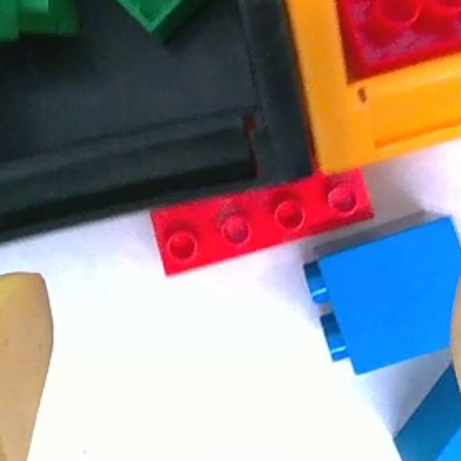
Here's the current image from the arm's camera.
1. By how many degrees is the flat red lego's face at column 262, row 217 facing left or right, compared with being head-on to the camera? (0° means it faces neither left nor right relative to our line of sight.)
Left by 2°.
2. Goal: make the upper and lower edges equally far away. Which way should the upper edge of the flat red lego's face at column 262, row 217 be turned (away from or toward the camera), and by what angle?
Turn it away from the camera by 6°.
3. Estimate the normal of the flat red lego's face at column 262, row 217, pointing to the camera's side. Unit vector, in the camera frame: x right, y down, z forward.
x=-0.08, y=0.12, z=-0.99
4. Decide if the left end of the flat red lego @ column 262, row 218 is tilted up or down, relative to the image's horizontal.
Down.
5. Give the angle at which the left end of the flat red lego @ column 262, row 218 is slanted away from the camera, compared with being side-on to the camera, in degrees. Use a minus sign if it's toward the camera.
4
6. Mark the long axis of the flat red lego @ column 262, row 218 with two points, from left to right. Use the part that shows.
column 156, row 248 and column 367, row 189
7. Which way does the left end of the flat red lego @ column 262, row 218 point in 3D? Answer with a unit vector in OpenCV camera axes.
x=-0.96, y=0.26, z=0.12
